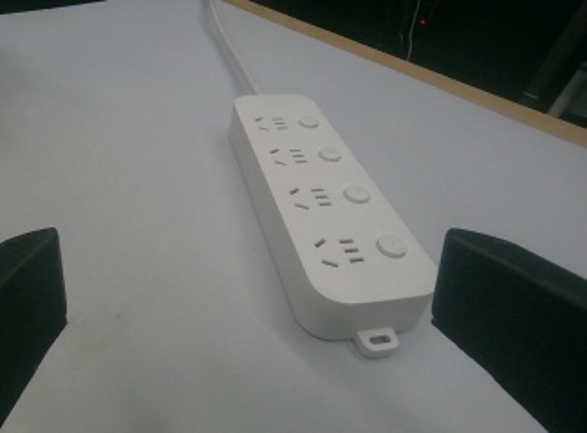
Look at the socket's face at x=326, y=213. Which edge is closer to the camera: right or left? the left edge
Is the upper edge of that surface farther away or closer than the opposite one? farther away
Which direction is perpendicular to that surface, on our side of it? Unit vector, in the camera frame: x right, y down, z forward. (0.20, -0.73, -0.66)
